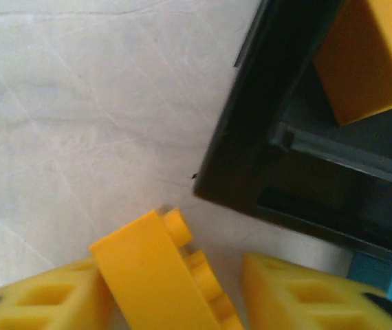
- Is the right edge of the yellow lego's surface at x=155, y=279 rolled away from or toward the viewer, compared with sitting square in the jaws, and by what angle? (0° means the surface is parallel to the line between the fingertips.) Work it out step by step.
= Normal (right, down, forward): (0.03, -0.12, -0.99)
Line between the fingertips: (1.00, -0.01, 0.07)
Result: 2° toward the viewer
